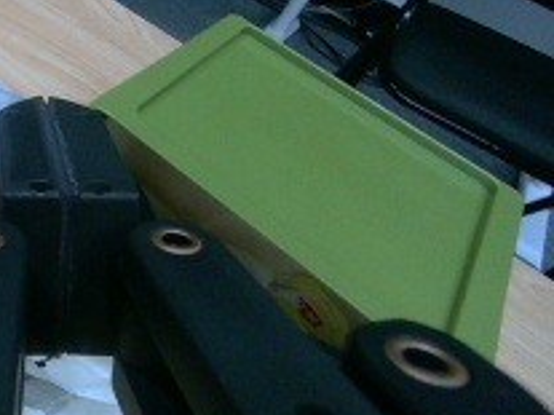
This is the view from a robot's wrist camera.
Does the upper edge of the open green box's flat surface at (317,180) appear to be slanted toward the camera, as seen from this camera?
No
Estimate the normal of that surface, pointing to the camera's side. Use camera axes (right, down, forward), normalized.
[0.55, -0.60, -0.58]
